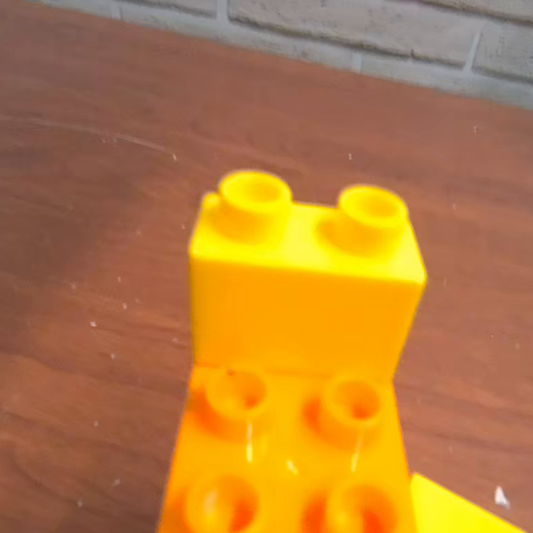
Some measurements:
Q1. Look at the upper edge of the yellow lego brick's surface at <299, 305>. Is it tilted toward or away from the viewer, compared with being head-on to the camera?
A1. Toward the viewer

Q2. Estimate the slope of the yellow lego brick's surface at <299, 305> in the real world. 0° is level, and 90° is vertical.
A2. 86 degrees

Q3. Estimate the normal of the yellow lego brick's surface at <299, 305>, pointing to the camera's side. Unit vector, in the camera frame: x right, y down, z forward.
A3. (-0.09, 0.52, -0.85)

